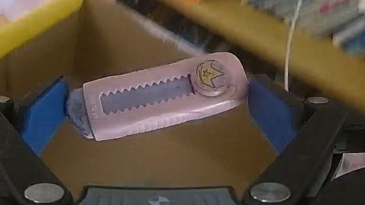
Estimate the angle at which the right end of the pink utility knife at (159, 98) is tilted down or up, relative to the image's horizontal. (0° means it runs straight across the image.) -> up by 14 deg
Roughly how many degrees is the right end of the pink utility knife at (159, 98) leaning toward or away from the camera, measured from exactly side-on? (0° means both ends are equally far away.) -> away from the camera by 6 deg
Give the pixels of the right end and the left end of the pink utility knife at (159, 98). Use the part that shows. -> (247, 75) and (70, 117)
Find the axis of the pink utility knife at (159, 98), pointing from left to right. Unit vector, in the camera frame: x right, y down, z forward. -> x=0.96, y=-0.25, z=0.16
